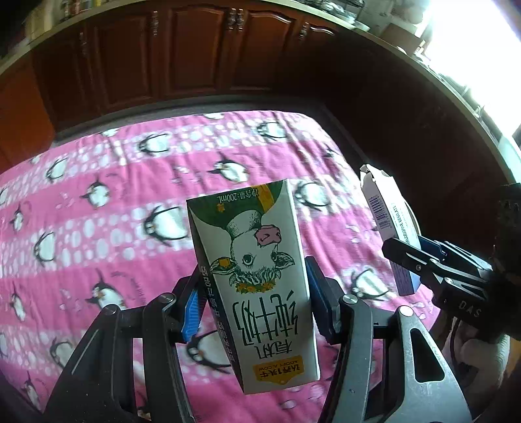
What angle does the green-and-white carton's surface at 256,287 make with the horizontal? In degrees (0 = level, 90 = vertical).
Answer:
27 degrees.
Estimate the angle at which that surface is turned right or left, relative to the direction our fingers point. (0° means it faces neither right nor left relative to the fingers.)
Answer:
2 degrees right.
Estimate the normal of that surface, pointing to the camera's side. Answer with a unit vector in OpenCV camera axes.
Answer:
x=0.05, y=-0.06, z=-1.00
